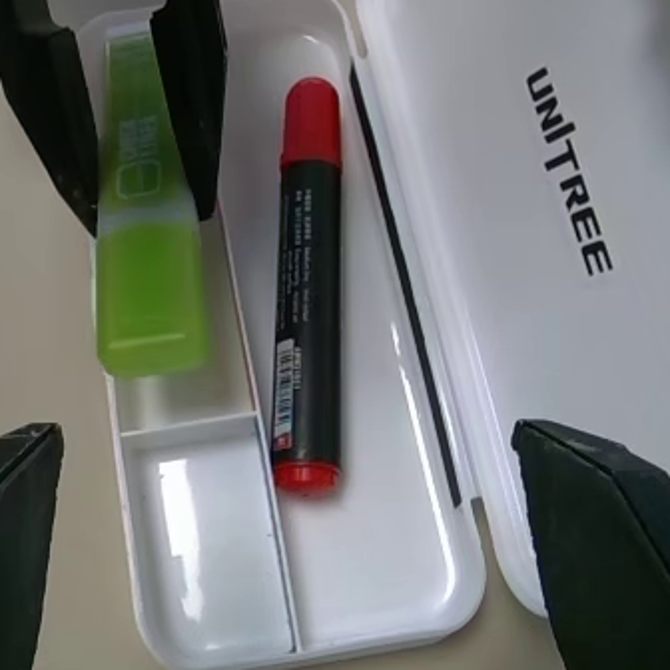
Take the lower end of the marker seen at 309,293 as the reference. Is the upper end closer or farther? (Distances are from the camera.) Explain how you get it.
Ends: upper 314,78; lower 303,495
Axis, lower to upper (right, down, forward): (0.01, -0.93, 0.38)
Result: Farther
